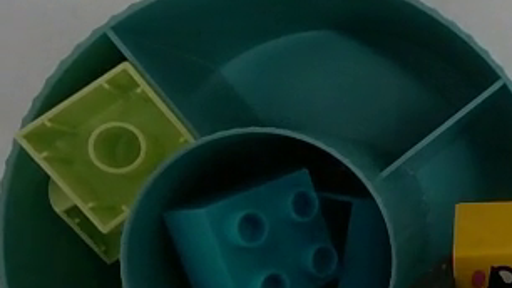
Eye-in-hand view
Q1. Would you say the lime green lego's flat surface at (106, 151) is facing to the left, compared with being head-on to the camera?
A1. Yes

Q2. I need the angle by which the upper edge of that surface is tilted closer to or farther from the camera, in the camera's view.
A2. Farther by 8 deg

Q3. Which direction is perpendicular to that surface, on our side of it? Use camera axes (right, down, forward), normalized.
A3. x=-0.20, y=-0.14, z=-0.97

